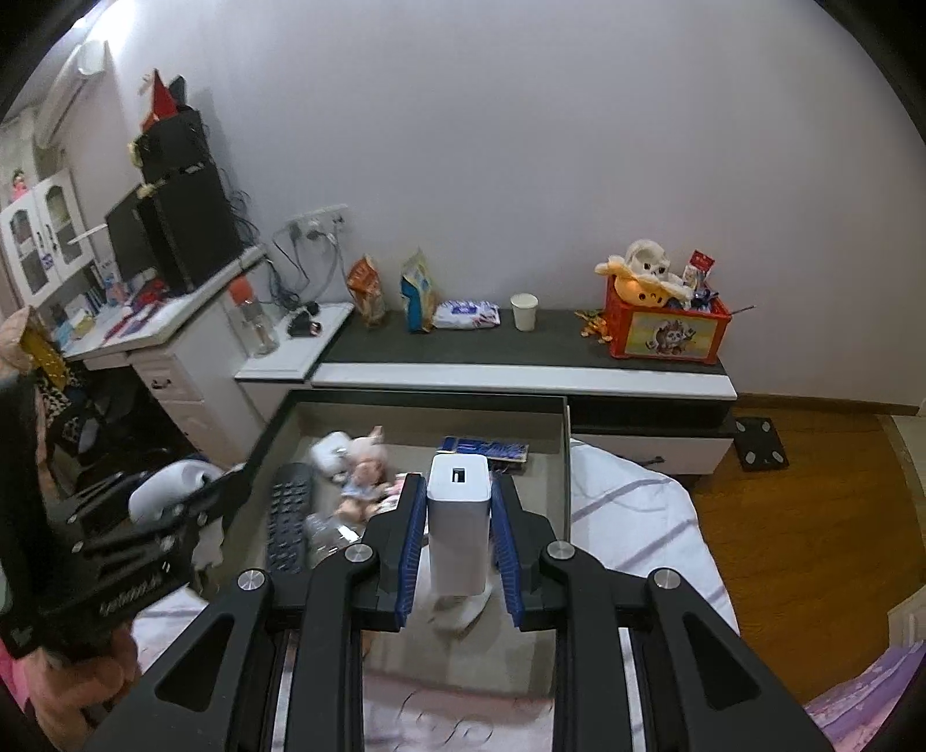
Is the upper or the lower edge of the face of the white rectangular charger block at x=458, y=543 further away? the lower edge
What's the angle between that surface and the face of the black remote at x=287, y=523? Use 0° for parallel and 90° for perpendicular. 67°
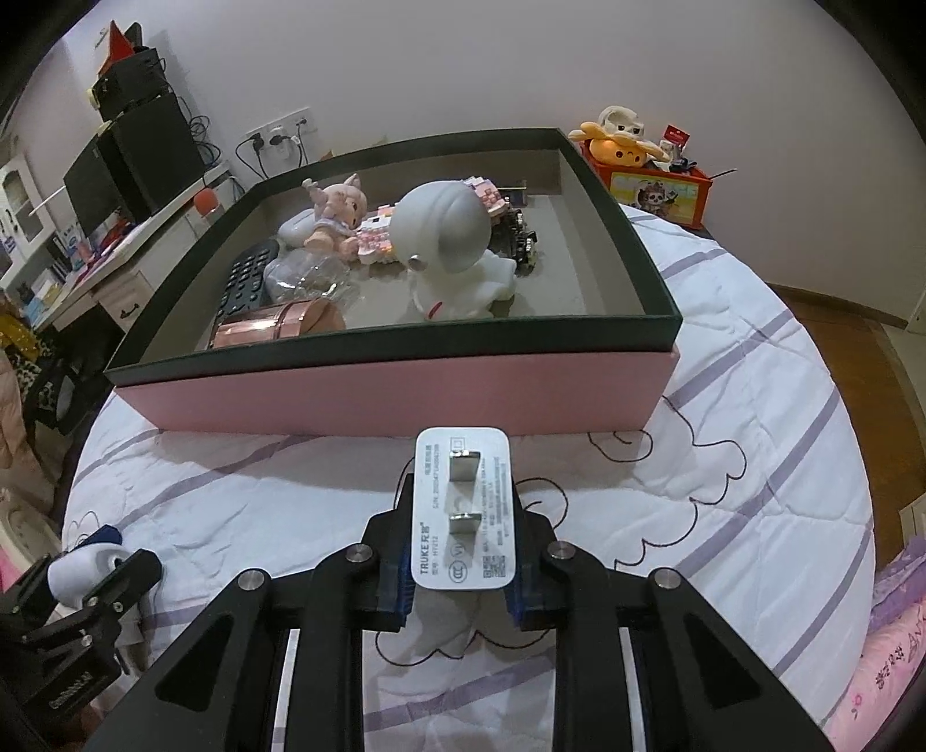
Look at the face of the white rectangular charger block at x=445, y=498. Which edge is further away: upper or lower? the upper edge
